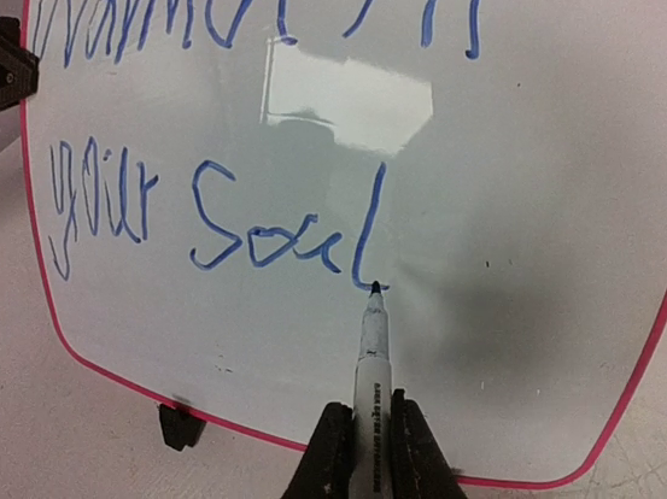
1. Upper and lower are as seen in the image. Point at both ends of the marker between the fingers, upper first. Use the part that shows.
column 376, row 281 and column 369, row 498
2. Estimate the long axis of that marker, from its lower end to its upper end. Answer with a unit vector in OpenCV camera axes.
[0.11, -0.41, 0.90]
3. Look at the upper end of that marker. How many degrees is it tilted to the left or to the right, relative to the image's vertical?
right by 2°
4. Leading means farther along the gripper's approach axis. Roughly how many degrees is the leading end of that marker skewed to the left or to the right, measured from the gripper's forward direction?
right by 2°
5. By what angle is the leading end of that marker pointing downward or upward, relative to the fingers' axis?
down by 7°
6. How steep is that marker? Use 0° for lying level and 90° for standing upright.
30°
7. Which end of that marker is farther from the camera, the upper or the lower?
upper
